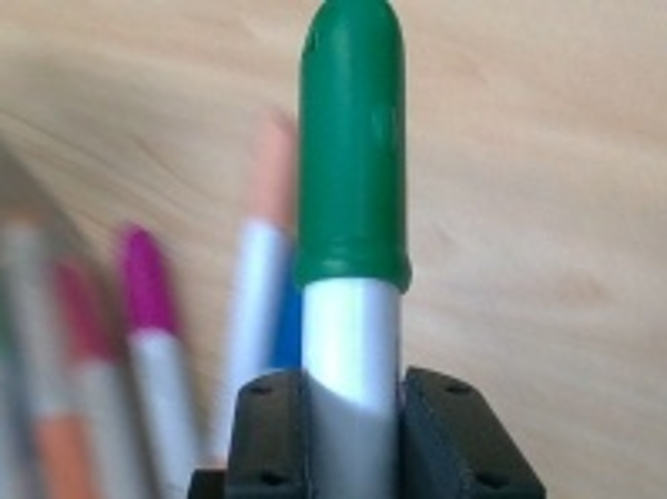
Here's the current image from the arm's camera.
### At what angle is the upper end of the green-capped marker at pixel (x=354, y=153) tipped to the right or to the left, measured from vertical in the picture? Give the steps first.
Ends: upper (x=356, y=1); lower (x=352, y=289)
Result: 1° to the right

